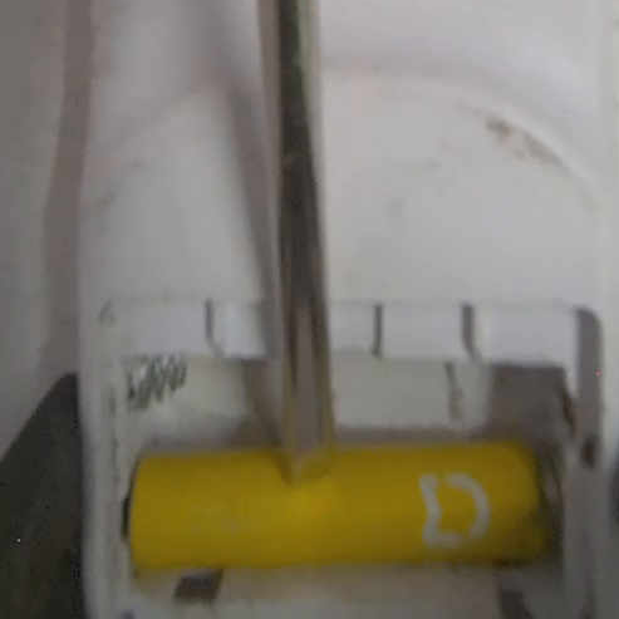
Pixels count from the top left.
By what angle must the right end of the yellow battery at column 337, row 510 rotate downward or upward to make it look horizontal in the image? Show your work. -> Ends: right column 547, row 505; left column 127, row 515
Result: turn it downward by 1°
